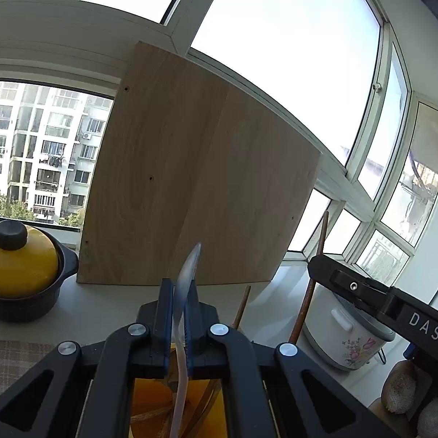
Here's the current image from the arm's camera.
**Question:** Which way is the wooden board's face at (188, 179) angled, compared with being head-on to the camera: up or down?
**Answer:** down

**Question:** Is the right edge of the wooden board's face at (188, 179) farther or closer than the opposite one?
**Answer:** farther

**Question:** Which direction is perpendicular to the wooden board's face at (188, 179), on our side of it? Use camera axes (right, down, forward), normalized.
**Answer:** x=0.56, y=0.39, z=-0.73

